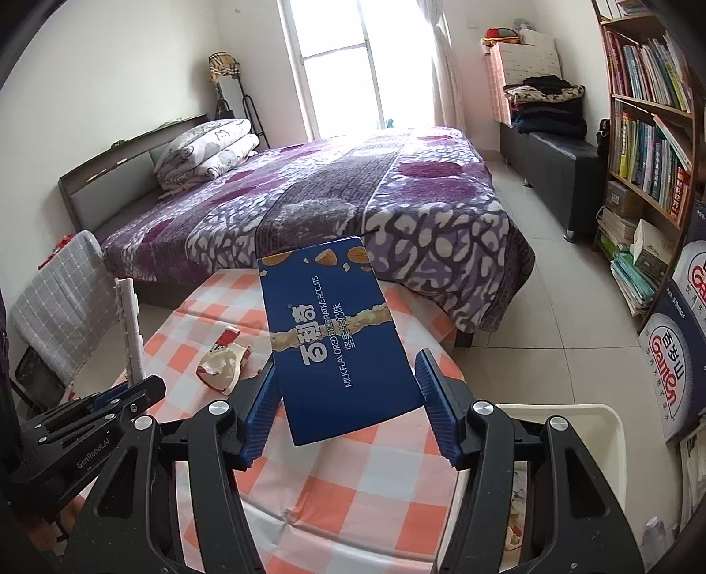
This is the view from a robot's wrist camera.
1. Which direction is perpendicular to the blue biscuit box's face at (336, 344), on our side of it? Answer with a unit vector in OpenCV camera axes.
x=0.03, y=-0.50, z=-0.87
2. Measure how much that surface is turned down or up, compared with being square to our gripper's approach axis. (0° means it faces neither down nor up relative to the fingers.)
up by 45°
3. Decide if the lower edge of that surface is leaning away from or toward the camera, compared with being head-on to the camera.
toward the camera
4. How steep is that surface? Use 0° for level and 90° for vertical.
24°
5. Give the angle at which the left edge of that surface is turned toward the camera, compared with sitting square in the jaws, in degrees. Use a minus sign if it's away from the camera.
1
